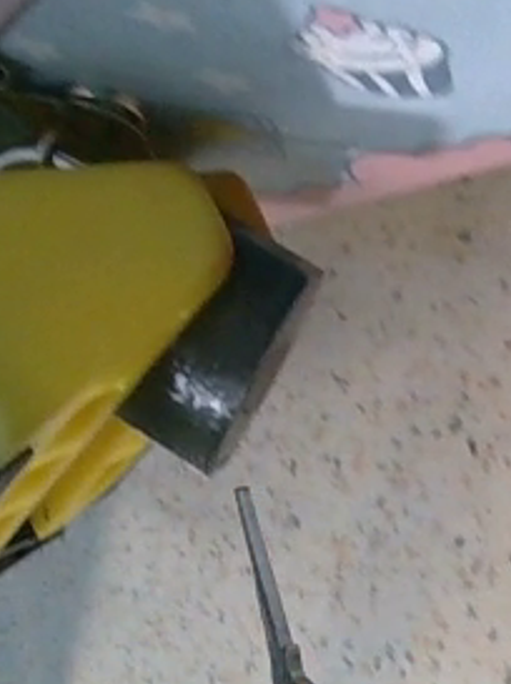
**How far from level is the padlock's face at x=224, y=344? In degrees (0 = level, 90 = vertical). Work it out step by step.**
Normal (right, down, forward): [-0.28, 0.16, -0.95]
Up: [-0.88, -0.04, -0.47]
Result: 47 deg

